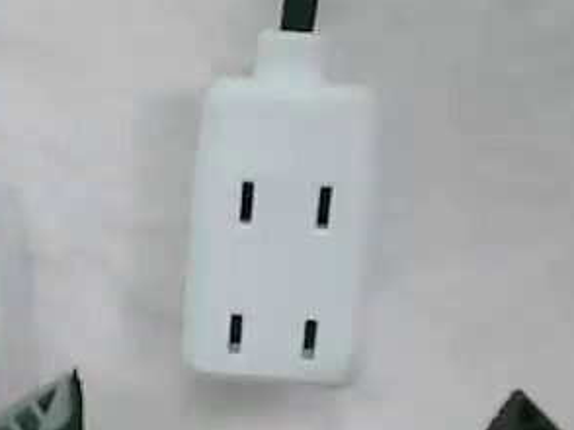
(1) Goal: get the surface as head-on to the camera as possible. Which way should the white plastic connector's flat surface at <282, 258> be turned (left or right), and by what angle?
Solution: Turn it left by 1°
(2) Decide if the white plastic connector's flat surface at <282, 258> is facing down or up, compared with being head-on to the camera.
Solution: Down
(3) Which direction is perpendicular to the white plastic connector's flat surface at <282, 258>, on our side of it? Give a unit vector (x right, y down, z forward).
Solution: [0.02, 0.18, -0.98]
